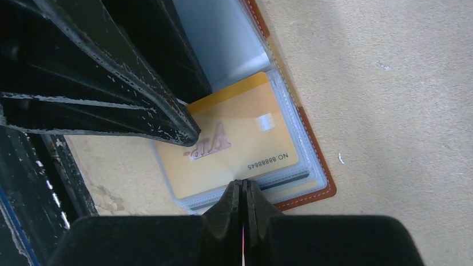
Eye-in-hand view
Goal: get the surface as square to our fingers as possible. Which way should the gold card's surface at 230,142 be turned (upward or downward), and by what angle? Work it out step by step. Normal (right, down, forward): x=-0.26, y=0.18, z=-0.95
Fingers: x=0.02, y=-0.67, z=0.74
Result: turn it downward by 32 degrees
